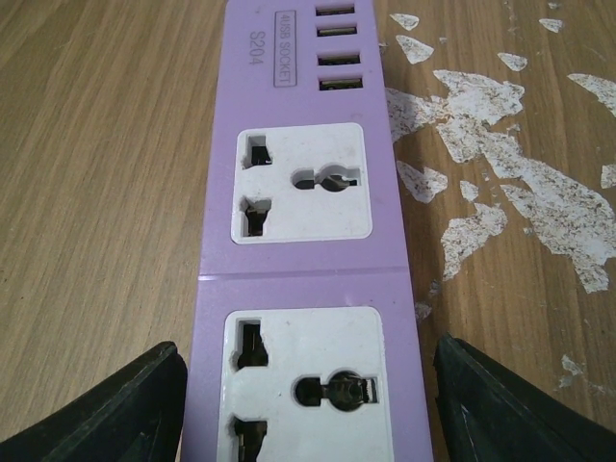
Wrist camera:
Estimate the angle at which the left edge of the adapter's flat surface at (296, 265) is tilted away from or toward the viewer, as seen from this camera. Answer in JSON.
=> {"direction": "away", "degrees": 6}
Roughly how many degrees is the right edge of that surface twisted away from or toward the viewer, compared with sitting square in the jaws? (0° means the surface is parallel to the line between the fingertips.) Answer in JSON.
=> {"direction": "toward", "degrees": 3}
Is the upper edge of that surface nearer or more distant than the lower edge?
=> More distant
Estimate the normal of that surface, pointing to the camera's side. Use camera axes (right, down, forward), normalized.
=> x=-0.07, y=-0.40, z=-0.92
